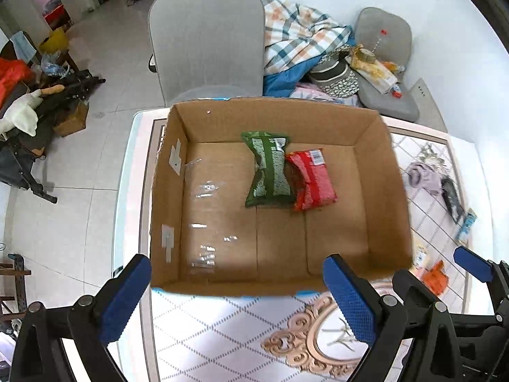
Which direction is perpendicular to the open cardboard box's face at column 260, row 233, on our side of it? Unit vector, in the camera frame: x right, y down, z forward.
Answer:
[0.07, -0.30, -0.95]
